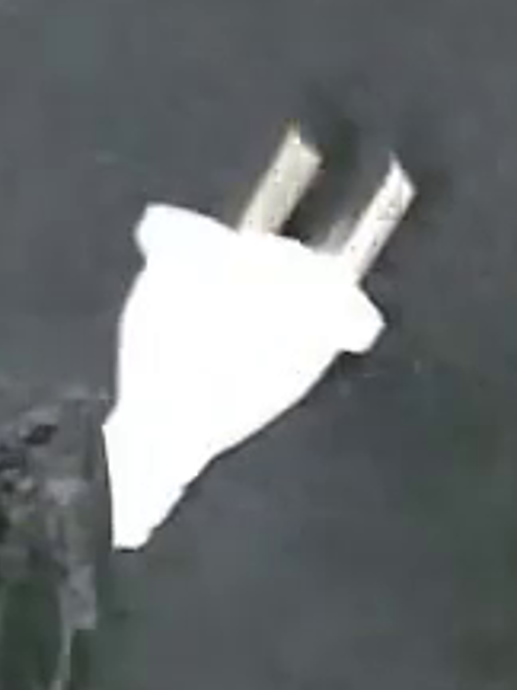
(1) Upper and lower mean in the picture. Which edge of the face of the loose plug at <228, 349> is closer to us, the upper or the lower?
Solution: Upper.
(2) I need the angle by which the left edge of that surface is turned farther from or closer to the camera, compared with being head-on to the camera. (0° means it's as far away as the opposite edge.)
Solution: 6° closer.
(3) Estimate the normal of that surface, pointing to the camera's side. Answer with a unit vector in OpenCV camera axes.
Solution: x=0.11, y=0.34, z=-0.93
